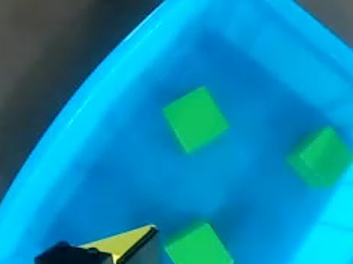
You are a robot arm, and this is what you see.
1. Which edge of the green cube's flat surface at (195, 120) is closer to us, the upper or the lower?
Lower.
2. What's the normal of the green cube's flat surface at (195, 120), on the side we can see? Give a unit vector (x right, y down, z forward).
(0.00, -0.11, -0.99)
